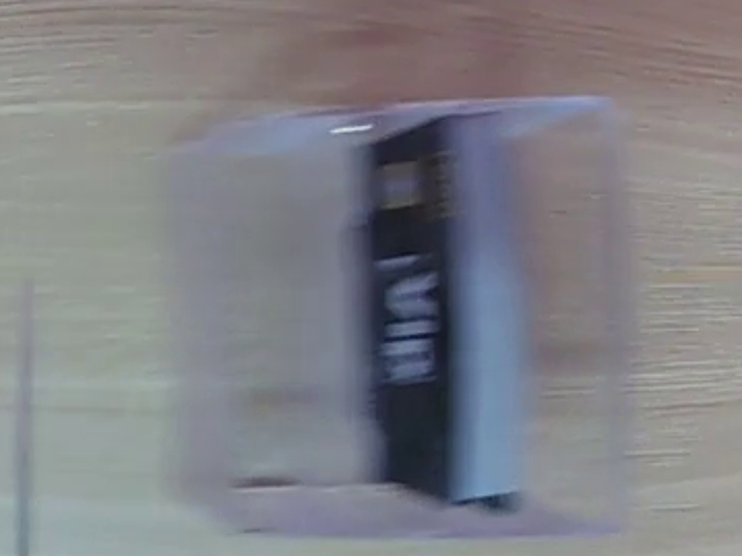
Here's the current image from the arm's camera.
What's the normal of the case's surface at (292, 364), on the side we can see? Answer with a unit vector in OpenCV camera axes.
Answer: x=0.12, y=-0.04, z=-0.99
